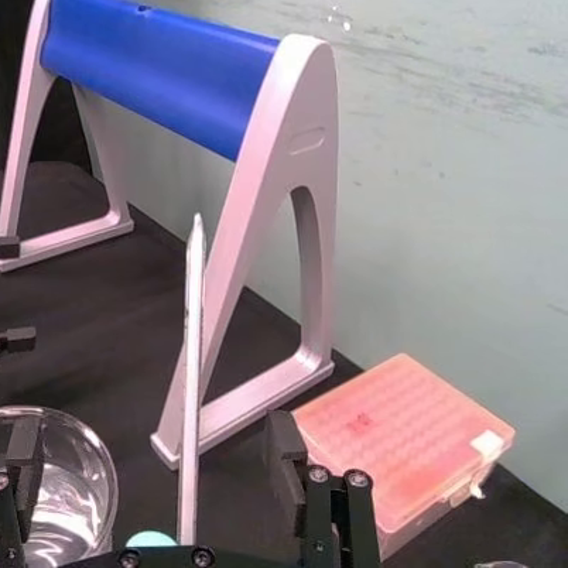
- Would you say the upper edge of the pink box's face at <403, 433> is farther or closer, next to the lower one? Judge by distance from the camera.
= Farther.
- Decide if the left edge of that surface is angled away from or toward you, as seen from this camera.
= Toward me.
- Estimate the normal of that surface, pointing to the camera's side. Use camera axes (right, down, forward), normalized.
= x=0.14, y=-0.79, z=-0.59
